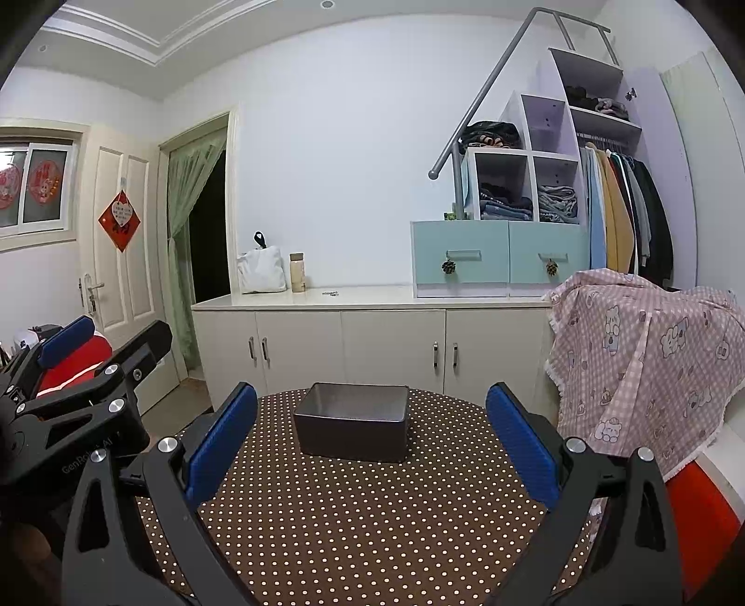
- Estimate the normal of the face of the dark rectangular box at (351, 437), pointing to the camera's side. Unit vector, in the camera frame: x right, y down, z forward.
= (-0.15, 0.19, -0.97)
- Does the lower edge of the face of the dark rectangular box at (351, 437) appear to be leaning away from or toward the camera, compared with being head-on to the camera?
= away from the camera
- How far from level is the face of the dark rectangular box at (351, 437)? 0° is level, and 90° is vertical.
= 89°
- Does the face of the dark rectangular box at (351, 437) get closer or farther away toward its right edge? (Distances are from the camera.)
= closer
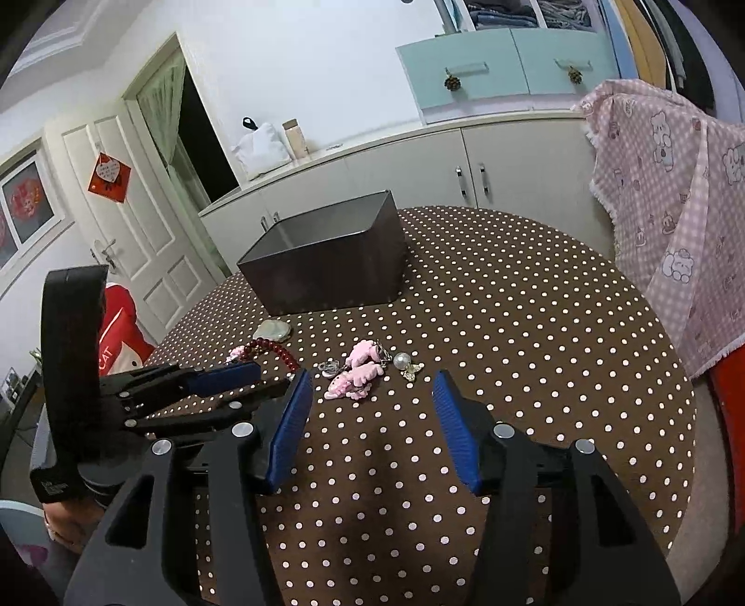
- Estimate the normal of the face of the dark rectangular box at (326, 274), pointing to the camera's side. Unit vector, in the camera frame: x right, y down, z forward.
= (-0.20, 0.66, -0.73)
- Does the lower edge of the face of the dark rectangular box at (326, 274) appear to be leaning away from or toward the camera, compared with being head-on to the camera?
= away from the camera
